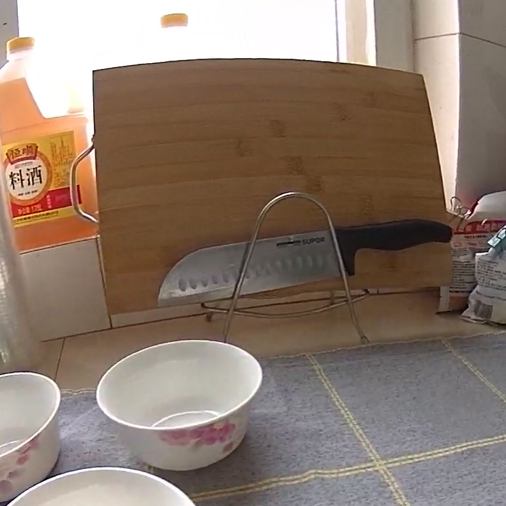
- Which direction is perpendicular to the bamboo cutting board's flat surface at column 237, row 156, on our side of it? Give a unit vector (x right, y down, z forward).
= x=0.19, y=-0.13, z=-0.97
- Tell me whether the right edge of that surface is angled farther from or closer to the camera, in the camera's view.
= Farther
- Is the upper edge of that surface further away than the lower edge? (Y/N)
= Y
